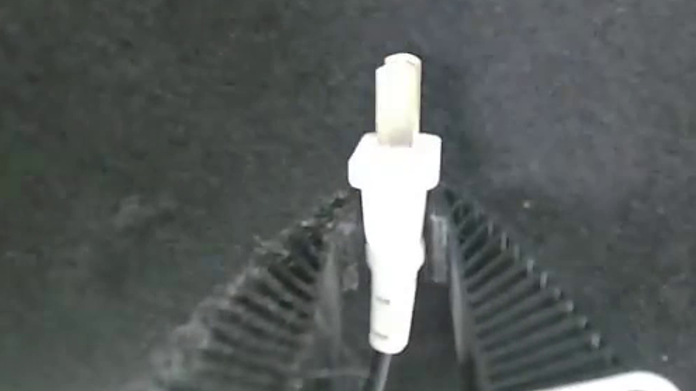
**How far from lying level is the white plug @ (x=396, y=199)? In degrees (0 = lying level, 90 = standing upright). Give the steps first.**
Ends: upper (x=403, y=53); lower (x=388, y=353)
Axis, lower to upper (right, down, forward): (0.00, -0.86, -0.50)
Up: (-0.09, 0.40, -0.91)
Result: 7°

